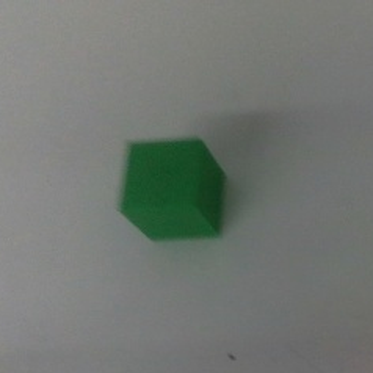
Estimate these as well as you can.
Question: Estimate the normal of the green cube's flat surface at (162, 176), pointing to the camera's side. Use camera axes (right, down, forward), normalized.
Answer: x=-0.31, y=-0.46, z=-0.83

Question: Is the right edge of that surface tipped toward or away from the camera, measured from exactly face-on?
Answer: toward

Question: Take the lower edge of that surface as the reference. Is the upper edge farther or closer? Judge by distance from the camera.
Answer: farther

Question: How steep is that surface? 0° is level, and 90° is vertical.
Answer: 2 degrees

